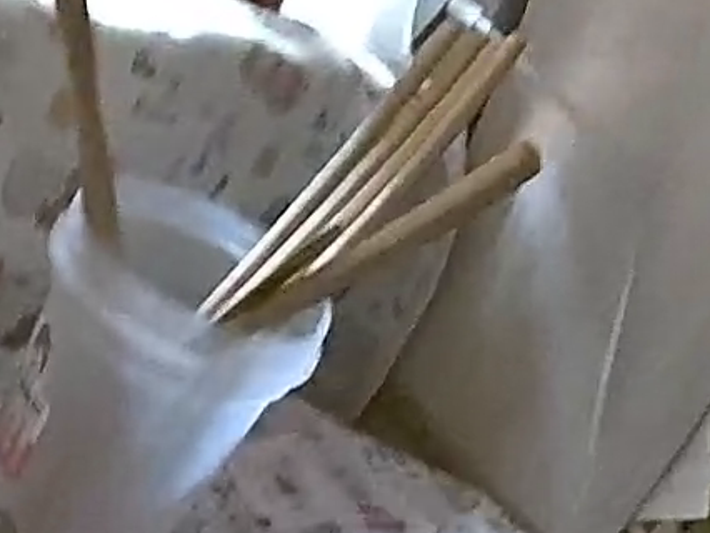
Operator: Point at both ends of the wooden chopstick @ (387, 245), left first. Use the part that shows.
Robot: (228, 330) and (539, 153)
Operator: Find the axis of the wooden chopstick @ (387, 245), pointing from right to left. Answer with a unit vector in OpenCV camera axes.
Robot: (-0.60, 0.29, 0.75)
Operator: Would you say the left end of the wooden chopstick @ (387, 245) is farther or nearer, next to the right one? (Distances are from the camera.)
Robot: Farther.
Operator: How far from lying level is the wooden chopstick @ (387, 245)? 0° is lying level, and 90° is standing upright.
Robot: 50 degrees.
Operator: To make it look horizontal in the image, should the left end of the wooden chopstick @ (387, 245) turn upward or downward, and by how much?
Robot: Turn it up by 30 degrees.
